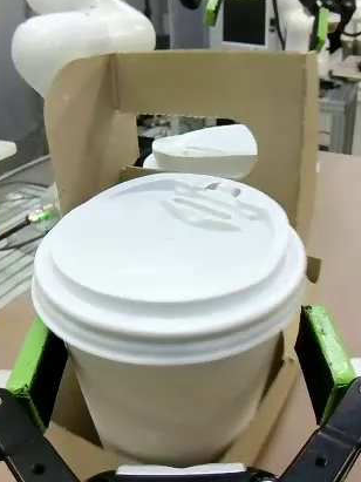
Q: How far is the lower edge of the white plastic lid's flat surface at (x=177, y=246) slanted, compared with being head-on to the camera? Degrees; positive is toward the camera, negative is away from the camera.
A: 53
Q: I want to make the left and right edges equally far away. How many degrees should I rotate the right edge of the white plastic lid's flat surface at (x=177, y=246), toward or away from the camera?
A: turn it away from the camera by 3 degrees
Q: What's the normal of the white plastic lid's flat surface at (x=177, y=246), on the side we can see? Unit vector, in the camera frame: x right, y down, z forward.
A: x=-0.03, y=-0.81, z=-0.59
